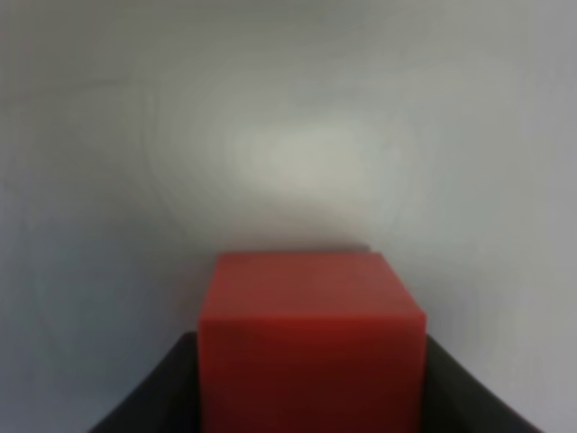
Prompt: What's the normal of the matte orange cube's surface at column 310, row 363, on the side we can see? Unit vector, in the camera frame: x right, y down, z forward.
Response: [0.06, 0.14, -0.99]

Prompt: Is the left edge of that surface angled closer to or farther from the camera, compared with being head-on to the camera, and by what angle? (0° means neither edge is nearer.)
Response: closer to the camera by 6 degrees

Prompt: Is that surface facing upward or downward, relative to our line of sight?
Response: downward

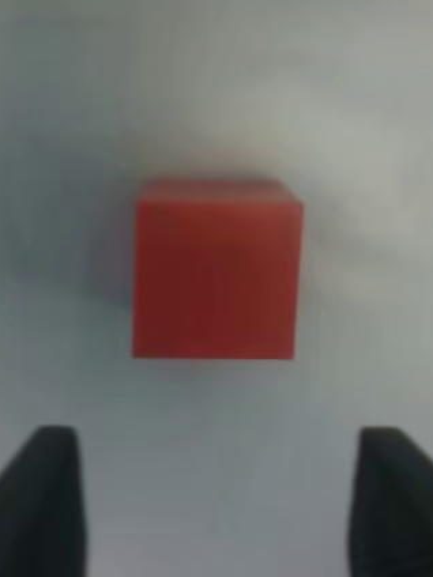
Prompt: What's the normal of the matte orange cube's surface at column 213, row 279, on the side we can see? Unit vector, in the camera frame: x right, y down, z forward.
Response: [0.01, 0.29, -0.96]

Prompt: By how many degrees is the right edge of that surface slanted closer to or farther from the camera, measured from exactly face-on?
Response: 0 degrees

